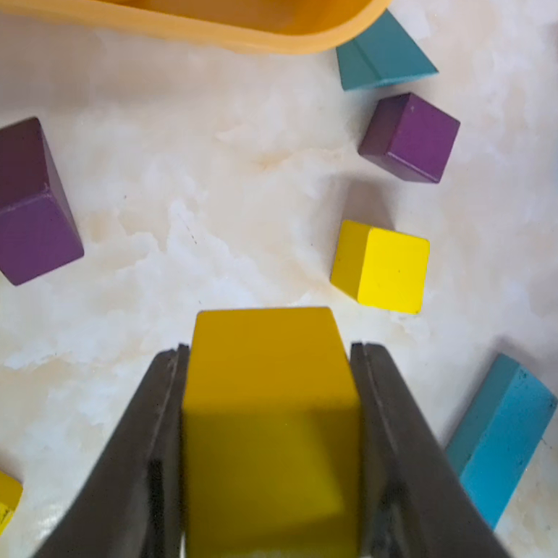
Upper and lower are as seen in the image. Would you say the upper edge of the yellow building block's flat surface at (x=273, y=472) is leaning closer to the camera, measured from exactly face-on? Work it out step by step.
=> Normal (right, down, forward): x=0.10, y=0.33, z=-0.94
Result: Yes.
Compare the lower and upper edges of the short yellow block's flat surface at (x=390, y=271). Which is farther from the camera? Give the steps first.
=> Normal (right, down, forward): x=0.28, y=0.21, z=-0.94
Result: Lower.
